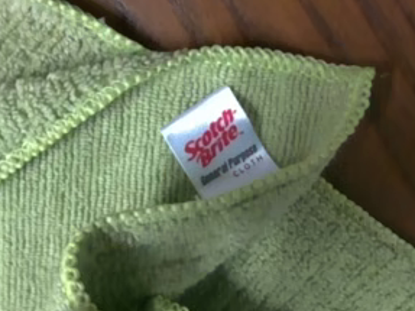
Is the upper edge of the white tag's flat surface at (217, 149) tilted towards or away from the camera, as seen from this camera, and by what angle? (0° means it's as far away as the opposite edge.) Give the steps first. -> Normal (right, down, forward): (0.05, 0.19, -0.98)
Result: towards the camera by 10 degrees
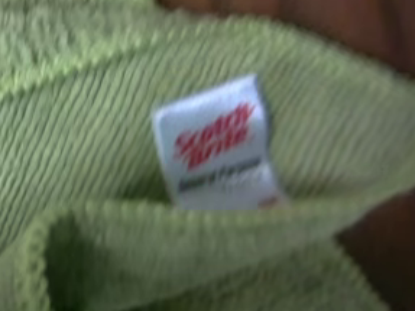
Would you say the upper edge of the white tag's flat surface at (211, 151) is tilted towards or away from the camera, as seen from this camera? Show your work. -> Normal (right, down, forward): (0.31, 0.27, -0.91)
Result: towards the camera
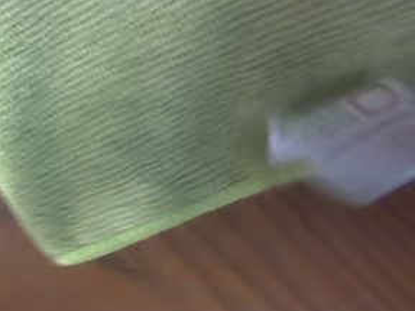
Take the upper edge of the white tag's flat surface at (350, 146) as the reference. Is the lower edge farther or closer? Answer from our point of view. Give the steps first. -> Normal (right, down, forward): (0.17, 0.39, -0.90)
Result: farther
